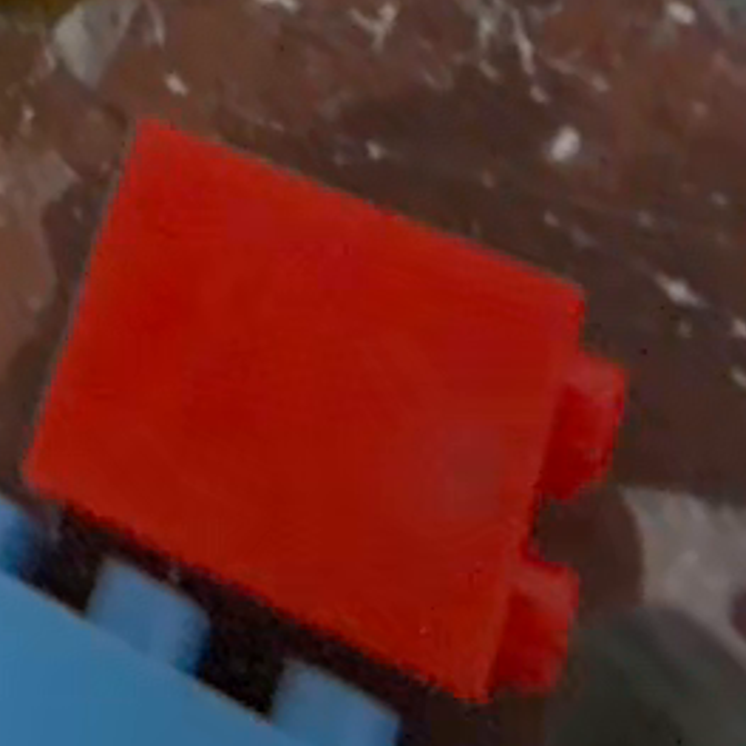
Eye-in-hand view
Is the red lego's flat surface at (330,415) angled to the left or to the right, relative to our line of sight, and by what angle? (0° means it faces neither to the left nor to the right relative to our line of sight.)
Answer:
right by 2 deg
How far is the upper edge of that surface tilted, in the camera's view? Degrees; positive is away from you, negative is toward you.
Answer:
7
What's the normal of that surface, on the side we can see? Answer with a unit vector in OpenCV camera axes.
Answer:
x=0.05, y=-0.15, z=-0.99
